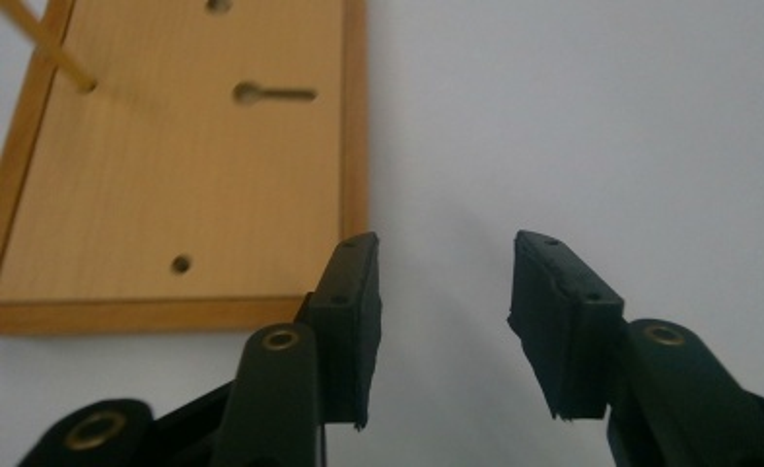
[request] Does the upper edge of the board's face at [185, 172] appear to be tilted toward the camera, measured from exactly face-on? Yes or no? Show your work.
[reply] Normal (right, down, forward): x=0.07, y=-0.30, z=-0.95
Result: no
